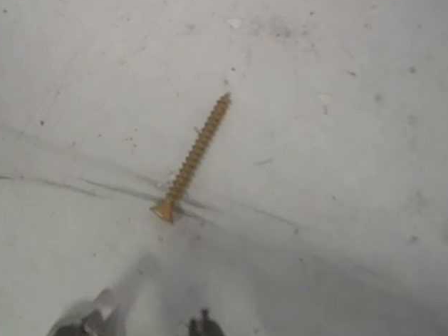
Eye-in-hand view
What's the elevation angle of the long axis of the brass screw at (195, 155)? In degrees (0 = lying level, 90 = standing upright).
4°.

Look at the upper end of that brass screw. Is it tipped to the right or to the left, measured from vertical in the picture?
Right.

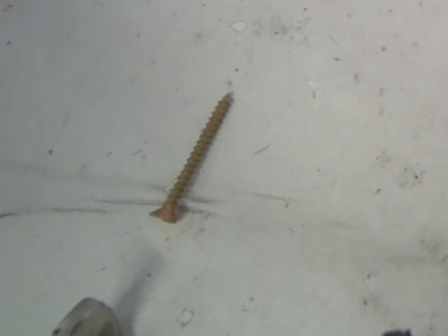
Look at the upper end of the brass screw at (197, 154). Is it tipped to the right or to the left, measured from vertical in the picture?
Right.

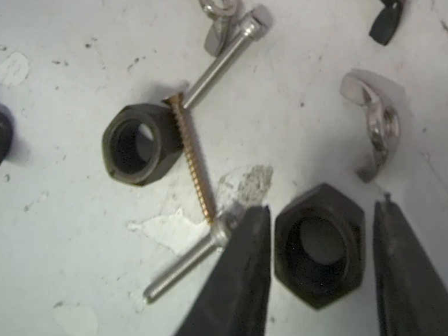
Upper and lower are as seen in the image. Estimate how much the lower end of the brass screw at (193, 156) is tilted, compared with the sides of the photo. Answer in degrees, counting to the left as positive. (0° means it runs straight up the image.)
-17

